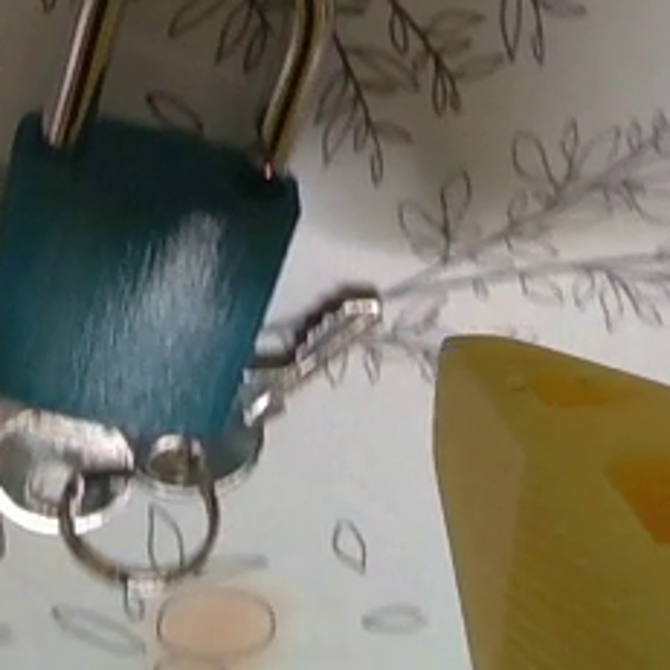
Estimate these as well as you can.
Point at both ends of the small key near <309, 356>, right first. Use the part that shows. <376, 294> and <239, 419>
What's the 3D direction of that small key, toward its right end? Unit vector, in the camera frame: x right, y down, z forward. x=0.69, y=-0.61, z=-0.38
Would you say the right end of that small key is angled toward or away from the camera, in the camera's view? Toward the camera
